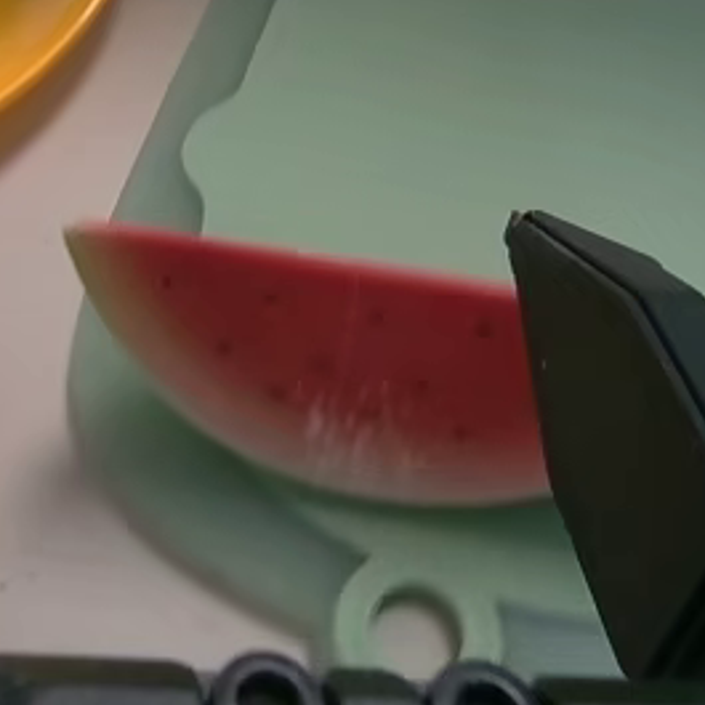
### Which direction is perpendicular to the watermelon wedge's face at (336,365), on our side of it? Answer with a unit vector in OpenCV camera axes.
(-0.16, 0.65, -0.75)

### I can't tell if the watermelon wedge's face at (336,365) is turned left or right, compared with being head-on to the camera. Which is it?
Left

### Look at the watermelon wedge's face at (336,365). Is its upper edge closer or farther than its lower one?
Closer

